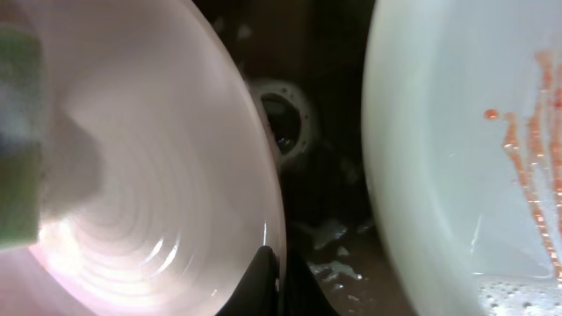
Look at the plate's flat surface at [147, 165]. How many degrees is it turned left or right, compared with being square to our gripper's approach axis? 15 degrees left.
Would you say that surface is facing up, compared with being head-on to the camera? No.
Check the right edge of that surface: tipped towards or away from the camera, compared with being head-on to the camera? Towards.
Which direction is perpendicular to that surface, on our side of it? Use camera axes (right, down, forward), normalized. x=-0.25, y=0.20, z=-0.95
